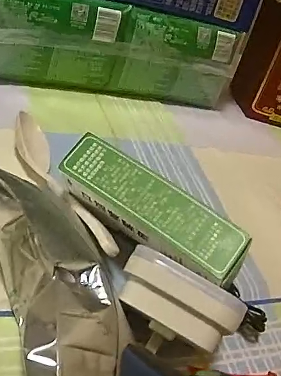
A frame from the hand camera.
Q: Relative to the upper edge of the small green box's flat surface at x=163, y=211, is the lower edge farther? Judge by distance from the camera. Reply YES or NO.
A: NO
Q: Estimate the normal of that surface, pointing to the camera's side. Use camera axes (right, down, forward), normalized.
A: x=-0.06, y=-0.46, z=-0.89
